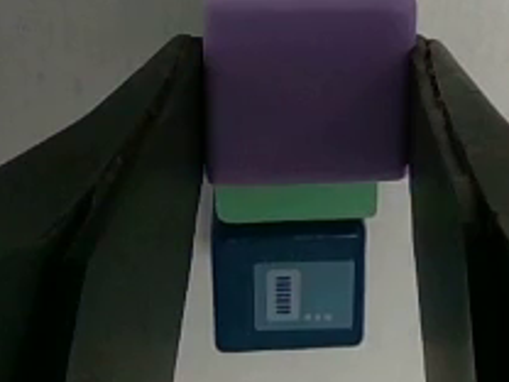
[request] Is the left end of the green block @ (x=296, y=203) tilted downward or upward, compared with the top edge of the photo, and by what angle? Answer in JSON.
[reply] {"direction": "down", "degrees": 3}
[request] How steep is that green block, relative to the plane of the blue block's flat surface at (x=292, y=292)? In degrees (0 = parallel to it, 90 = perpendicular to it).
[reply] 0 degrees
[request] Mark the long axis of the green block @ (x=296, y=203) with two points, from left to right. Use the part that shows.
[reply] (x=216, y=208) and (x=376, y=199)
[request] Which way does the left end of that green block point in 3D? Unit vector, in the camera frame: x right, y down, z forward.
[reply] [-1.00, 0.04, 0.03]
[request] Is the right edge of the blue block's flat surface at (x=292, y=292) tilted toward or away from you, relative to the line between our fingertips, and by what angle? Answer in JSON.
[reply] {"direction": "away", "degrees": 5}
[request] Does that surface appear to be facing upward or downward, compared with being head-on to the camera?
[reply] down
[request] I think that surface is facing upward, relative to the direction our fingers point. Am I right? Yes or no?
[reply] yes
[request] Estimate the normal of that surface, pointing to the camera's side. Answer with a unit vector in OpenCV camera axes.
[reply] [-0.01, 0.53, -0.85]
